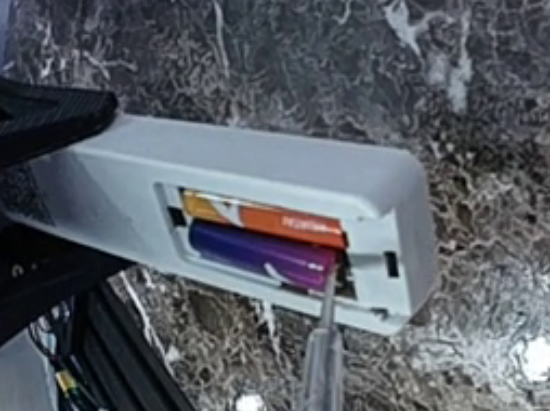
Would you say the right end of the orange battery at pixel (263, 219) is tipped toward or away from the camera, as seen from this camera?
Toward the camera
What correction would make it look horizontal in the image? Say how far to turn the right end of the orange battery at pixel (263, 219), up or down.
Turn it 11° up
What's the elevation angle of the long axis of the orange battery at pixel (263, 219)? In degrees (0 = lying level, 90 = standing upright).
19°
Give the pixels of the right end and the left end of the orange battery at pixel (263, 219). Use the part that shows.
(347, 235) and (178, 201)
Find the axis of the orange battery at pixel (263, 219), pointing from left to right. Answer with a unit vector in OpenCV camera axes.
[0.80, 0.15, -0.58]
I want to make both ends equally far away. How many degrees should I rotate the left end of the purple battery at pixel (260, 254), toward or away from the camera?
Turn it 36° toward the camera
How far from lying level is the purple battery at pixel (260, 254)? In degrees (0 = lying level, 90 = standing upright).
18°
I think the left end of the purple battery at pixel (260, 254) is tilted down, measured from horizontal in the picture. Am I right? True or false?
False
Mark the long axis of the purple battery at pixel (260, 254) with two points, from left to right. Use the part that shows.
(187, 234) and (333, 273)
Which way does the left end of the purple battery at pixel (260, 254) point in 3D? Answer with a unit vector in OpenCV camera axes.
[-0.79, -0.18, 0.58]
